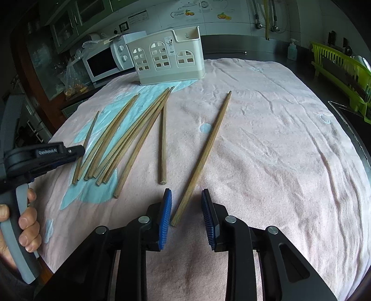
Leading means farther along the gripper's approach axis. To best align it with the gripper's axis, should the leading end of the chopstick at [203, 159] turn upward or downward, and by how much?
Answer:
turn it down by 40 degrees
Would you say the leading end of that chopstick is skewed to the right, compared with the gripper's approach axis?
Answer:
yes
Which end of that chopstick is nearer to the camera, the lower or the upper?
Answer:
lower
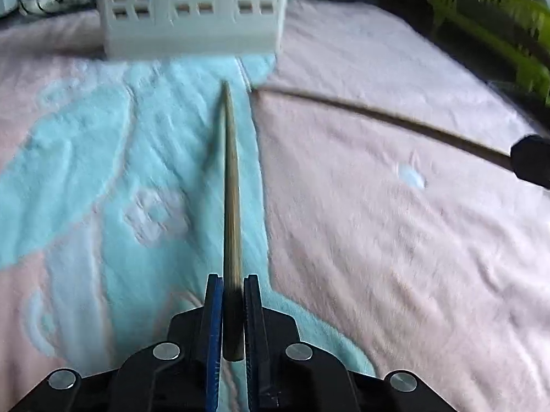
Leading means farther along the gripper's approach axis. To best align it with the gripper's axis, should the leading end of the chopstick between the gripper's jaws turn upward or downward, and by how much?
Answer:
turn it down by 25 degrees
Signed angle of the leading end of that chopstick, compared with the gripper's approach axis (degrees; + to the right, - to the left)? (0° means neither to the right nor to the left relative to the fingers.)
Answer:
-1
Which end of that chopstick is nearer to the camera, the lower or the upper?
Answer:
lower
